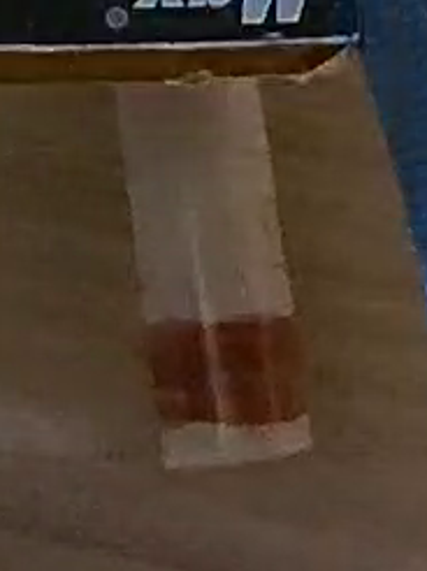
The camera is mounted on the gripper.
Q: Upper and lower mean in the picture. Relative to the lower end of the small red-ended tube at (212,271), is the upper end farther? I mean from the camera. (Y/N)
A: Y
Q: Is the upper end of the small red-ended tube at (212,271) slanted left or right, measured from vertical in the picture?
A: left
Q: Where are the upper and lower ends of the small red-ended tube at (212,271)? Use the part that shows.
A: (180,75) and (243,466)
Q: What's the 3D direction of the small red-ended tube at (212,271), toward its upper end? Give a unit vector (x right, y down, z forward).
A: (-0.16, -0.97, 0.18)
